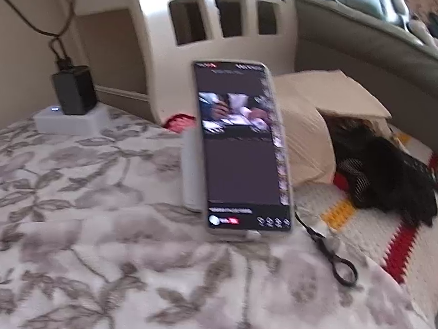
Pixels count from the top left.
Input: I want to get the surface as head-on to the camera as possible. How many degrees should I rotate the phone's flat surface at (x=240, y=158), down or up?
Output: Turn it 21 degrees down.
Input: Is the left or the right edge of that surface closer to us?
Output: The left edge.
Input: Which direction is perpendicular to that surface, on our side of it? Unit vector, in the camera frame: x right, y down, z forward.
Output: (0.12, -0.33, -0.94)
